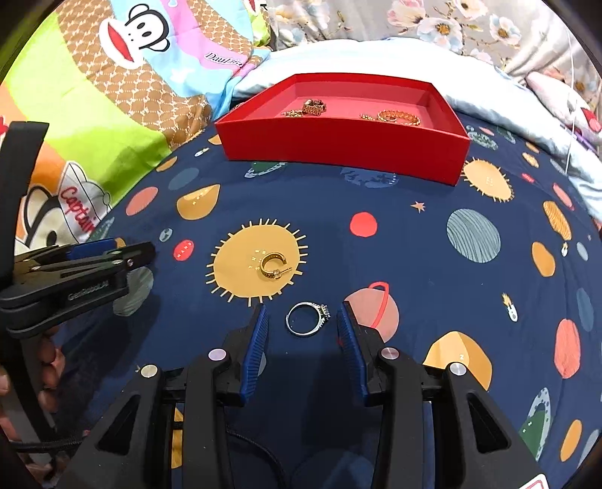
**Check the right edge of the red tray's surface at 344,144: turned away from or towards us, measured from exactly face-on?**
towards

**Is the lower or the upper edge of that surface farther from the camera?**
lower

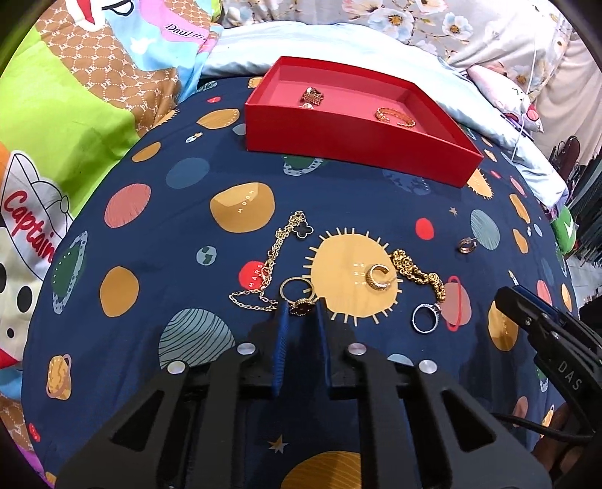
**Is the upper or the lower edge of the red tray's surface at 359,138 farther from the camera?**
lower

